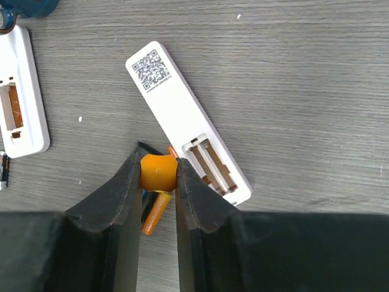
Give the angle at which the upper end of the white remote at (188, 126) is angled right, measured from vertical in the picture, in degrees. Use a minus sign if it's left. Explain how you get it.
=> Ends: upper (137, 51); lower (241, 204)
Result: -34
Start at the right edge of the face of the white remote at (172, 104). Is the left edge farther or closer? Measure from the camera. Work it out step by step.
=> Normal (right, down, forward): (-0.19, 0.10, -0.98)
Result: Farther
